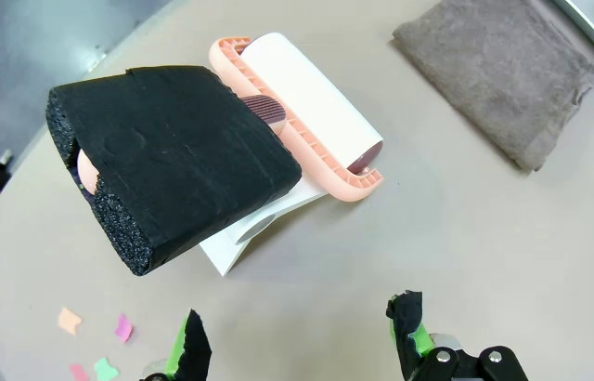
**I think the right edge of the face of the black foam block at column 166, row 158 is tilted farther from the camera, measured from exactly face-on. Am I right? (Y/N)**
Y

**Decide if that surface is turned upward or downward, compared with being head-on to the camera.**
Up

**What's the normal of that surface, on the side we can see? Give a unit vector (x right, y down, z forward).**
(0.53, -0.55, -0.64)

